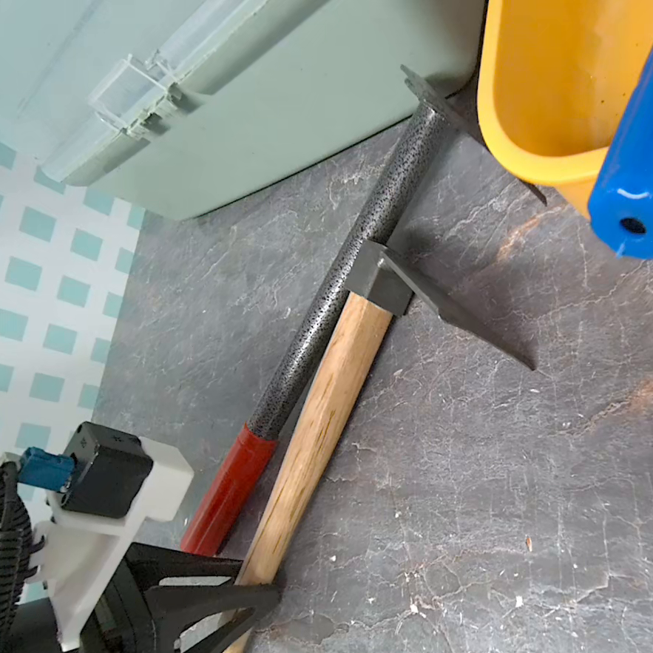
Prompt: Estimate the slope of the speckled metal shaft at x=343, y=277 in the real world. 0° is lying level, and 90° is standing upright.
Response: 1°.

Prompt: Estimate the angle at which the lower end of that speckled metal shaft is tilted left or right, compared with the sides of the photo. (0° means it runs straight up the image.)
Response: 28° left.

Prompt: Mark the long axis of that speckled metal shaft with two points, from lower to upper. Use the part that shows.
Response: x=258, y=437 and x=434, y=106

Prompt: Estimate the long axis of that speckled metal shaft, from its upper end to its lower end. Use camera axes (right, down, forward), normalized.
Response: (-0.49, 0.85, 0.17)

